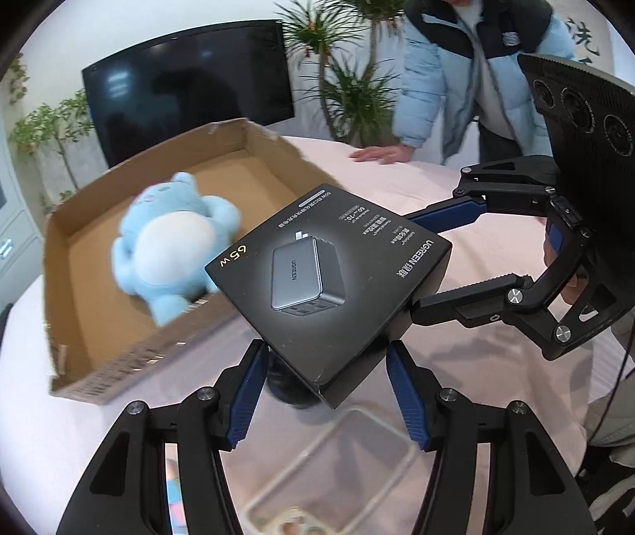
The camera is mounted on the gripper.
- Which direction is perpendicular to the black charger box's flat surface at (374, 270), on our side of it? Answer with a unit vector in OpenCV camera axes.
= x=-0.15, y=-0.61, z=-0.78
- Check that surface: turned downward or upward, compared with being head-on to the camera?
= upward
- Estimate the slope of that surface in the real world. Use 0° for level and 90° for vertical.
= 10 deg
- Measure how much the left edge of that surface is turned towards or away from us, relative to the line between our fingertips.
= 8 deg away from us
